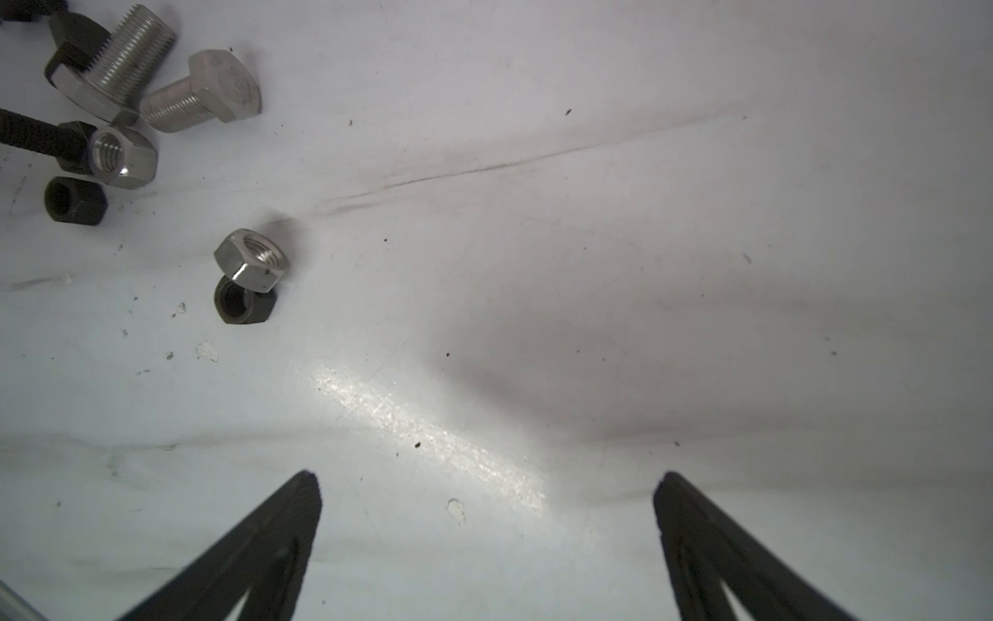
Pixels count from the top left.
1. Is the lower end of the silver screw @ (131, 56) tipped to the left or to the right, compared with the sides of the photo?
left
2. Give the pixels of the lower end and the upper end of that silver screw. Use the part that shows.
(103, 96) and (158, 17)
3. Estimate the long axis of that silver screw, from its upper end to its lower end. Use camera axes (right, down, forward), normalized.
(-0.64, 0.77, 0.06)
